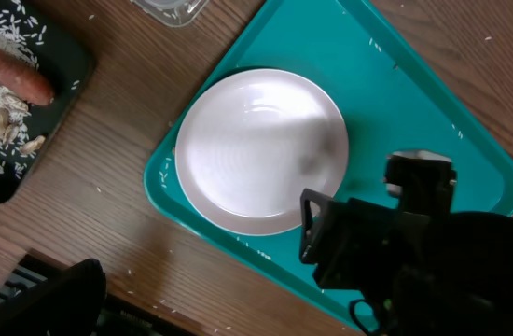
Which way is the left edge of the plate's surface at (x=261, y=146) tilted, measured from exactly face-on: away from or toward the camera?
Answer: Toward.
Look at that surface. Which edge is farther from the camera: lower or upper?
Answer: Lower.
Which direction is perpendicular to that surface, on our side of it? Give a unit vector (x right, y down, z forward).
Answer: (0.13, 0.34, -0.93)
